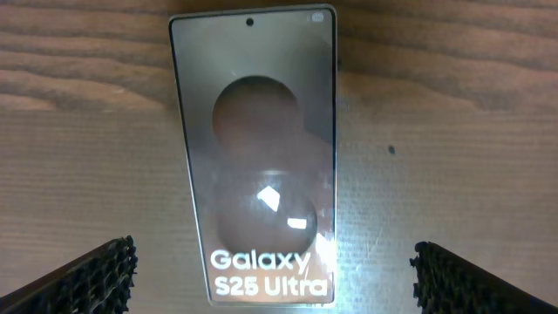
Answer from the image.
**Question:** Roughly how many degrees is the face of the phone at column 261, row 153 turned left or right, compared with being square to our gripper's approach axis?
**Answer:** left by 3°

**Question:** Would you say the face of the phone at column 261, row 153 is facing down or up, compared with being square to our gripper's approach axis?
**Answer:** up

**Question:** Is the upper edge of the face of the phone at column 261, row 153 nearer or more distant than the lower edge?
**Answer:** nearer

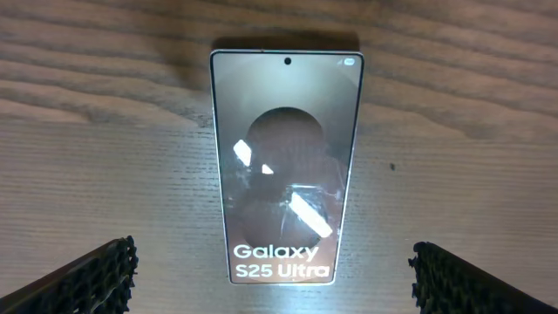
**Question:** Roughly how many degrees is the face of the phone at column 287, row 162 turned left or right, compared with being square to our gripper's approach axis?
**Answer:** right by 2°

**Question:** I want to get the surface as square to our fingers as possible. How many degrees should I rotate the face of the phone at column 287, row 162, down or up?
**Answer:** 0°

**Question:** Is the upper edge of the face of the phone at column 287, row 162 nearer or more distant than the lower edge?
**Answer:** nearer

